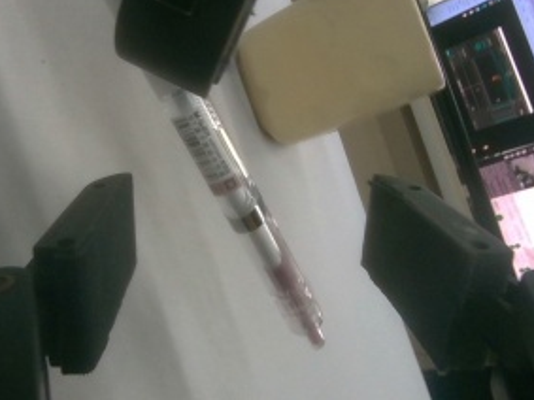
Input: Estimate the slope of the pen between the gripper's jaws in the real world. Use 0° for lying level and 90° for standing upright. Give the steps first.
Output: Ends: lower (324, 343); upper (175, 89)
Axis, upper to lower (right, down, forward): (0.41, 0.75, 0.52)
Up: (0.87, -0.27, -0.41)
Result: 3 degrees
